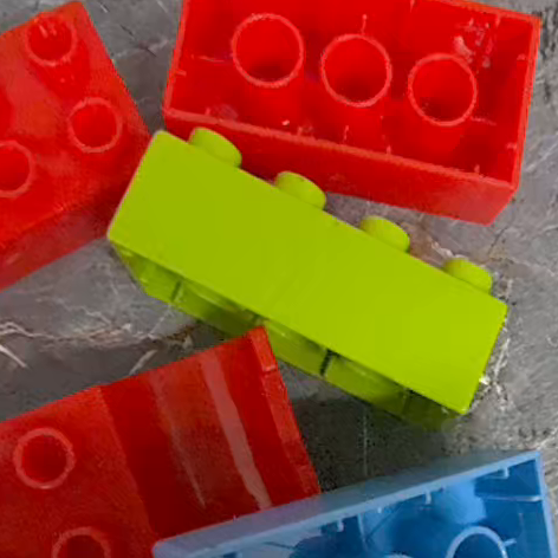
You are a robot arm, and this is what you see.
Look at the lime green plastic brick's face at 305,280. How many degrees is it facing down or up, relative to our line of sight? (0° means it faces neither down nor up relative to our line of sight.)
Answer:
Up by 14°.
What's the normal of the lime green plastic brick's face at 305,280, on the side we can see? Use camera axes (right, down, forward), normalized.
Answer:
x=-0.01, y=-0.25, z=-0.97
